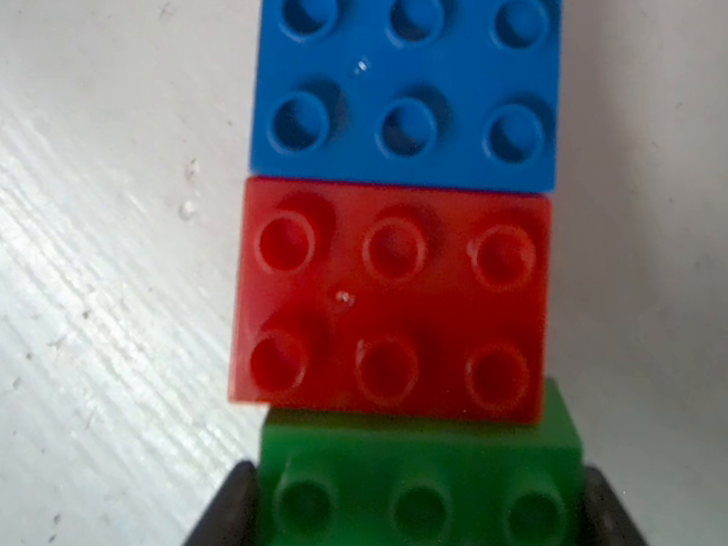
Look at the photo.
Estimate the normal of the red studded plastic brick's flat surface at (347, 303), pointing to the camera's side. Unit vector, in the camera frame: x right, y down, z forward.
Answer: (-0.08, 0.23, -0.97)
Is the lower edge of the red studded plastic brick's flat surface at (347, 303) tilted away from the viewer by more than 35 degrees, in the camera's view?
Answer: no
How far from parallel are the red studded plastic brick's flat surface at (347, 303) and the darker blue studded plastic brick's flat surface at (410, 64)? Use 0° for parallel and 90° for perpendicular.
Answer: 1 degree
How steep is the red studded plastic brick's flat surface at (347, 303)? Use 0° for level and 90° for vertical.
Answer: 11 degrees
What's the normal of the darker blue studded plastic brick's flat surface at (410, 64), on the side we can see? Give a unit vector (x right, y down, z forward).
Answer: (-0.05, 0.23, -0.97)
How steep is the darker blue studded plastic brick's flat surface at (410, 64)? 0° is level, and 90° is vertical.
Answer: 12 degrees
